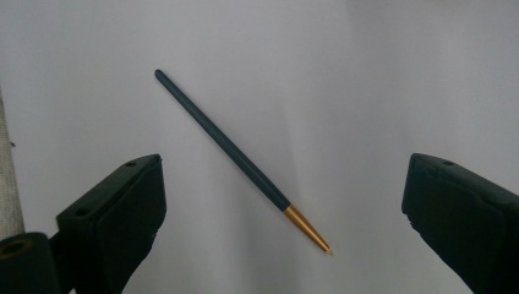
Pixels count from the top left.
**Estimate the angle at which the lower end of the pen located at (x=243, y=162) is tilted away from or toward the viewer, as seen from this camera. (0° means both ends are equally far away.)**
1° away

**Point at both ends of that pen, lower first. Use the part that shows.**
(x=331, y=254) and (x=155, y=70)

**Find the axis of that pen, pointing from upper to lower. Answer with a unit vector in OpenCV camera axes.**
[0.69, 0.72, 0.01]

